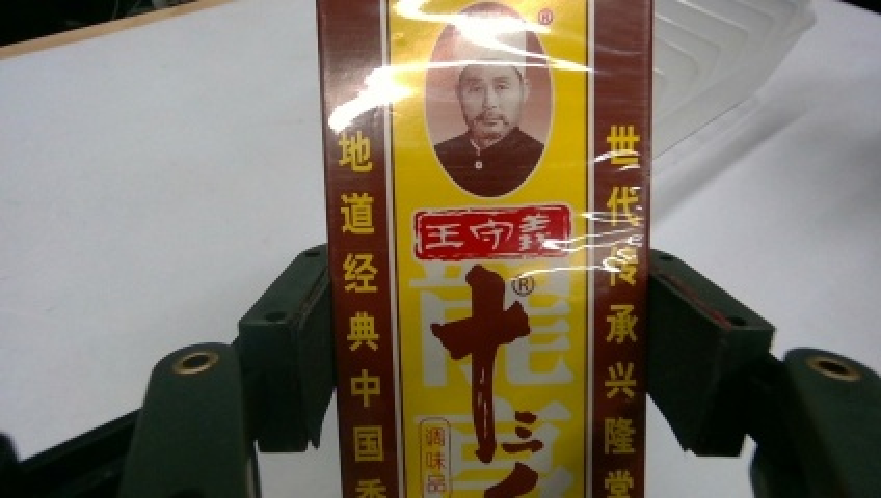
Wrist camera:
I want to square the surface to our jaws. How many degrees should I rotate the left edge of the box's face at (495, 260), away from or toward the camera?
turn it away from the camera by 1°

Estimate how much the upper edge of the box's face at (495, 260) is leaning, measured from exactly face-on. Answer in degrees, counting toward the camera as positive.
6

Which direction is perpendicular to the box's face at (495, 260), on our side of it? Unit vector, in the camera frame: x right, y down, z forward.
[0.01, 0.08, -1.00]

